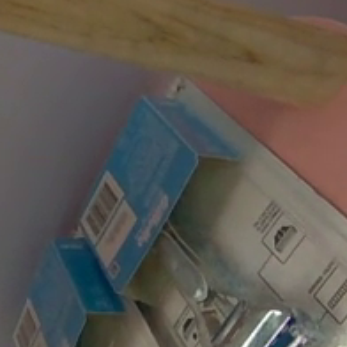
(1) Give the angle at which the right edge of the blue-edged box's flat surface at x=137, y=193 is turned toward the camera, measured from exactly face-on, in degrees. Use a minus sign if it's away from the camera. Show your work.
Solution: Normal (right, down, forward): [-0.81, -0.19, -0.56]
Result: 58
